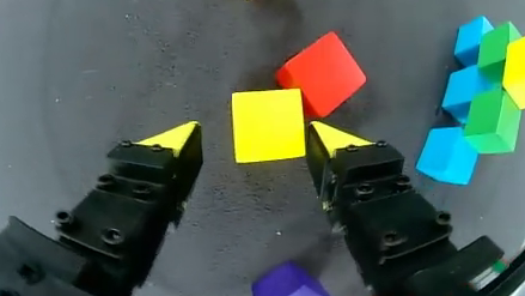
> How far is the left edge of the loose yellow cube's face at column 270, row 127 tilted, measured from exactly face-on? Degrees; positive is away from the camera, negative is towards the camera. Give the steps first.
Normal (right, down, forward): x=0.10, y=0.10, z=-0.99
Result: -8
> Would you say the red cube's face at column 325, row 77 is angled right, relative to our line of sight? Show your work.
Normal (right, down, forward): x=0.08, y=0.14, z=-0.99
Result: Yes.
